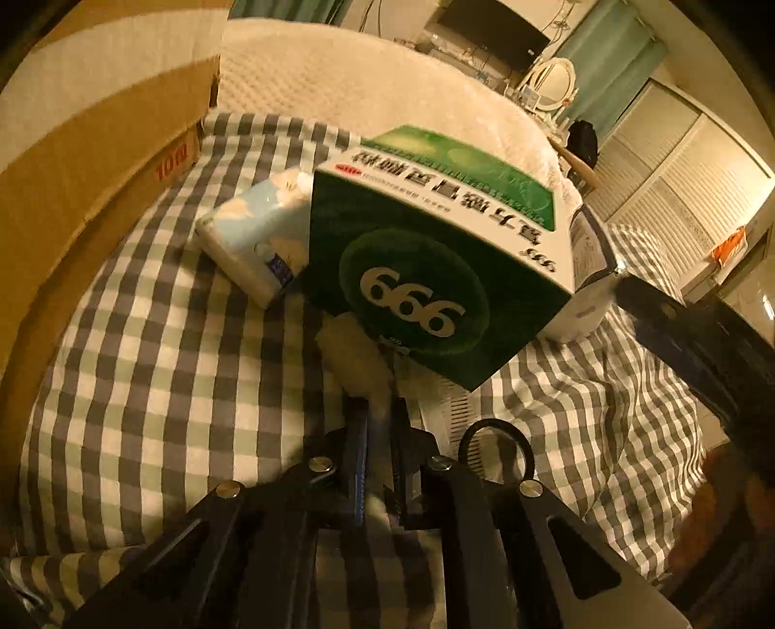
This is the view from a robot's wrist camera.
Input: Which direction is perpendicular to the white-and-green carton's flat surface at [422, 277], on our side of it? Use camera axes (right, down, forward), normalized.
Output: (-0.43, 0.62, -0.65)
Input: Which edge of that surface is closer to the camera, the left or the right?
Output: right
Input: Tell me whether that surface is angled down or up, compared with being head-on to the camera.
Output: down
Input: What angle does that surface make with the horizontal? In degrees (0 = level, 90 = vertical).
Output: 89 degrees
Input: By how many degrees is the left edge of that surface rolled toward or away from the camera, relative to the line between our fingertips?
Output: 27 degrees away
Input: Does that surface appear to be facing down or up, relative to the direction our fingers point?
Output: down
